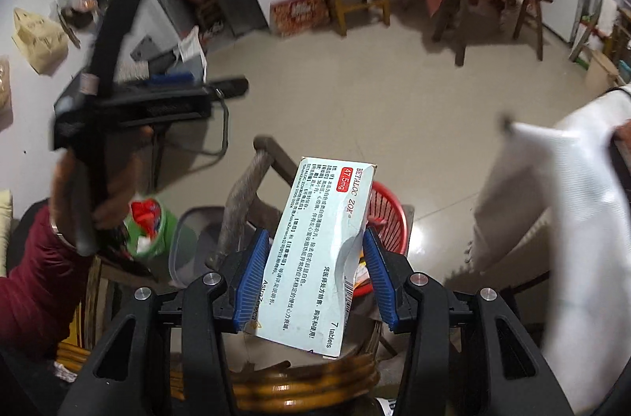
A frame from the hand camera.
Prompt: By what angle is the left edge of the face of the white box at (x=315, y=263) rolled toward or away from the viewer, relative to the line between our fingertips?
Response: 11° away from the viewer.

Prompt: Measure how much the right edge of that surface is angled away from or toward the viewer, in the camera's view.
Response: 13° toward the viewer.

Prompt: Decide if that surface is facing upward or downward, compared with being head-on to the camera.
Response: Upward.

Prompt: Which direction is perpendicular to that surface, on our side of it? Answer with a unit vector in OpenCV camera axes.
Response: [-0.19, -0.67, -0.72]

